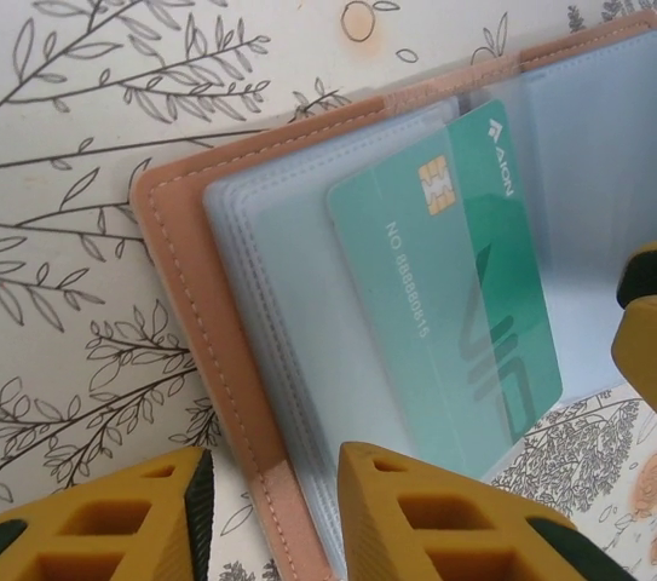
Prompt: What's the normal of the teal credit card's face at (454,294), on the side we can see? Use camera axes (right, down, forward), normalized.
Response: [0.59, 0.13, -0.80]

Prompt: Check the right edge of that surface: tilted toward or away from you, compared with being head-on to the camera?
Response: Away from me

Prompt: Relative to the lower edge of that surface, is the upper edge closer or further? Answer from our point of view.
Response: Closer

